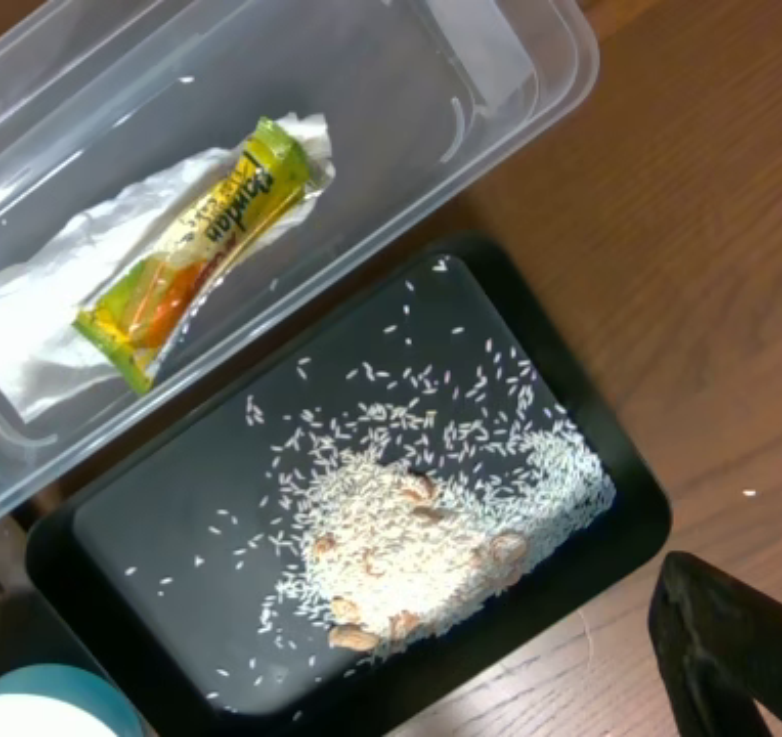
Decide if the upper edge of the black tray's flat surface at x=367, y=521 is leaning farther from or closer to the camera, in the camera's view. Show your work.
Normal (right, down, forward): [0.12, 0.12, -0.99]
Result: closer to the camera

